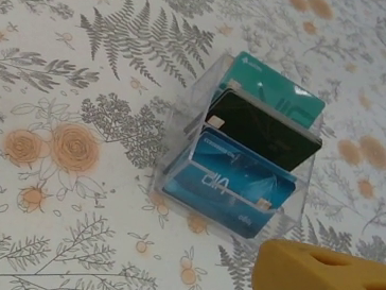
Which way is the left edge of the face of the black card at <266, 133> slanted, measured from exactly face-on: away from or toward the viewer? Toward the viewer
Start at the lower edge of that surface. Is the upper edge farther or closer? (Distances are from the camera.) Closer
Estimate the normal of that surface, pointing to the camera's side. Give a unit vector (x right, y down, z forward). (0.13, 0.55, -0.83)
